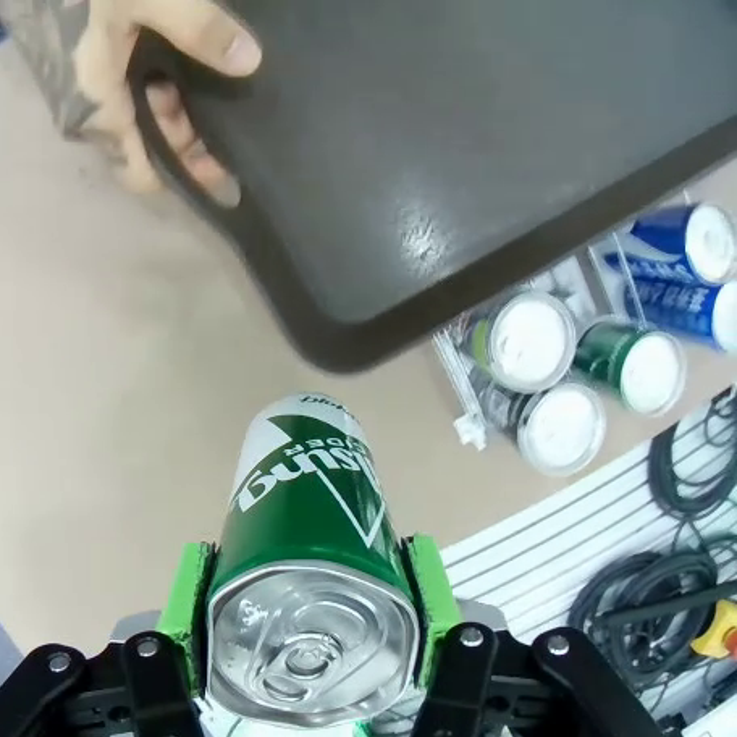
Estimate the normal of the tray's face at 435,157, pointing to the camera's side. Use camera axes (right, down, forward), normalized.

[0.10, 0.21, -0.97]

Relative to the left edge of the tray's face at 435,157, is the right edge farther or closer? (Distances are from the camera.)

farther

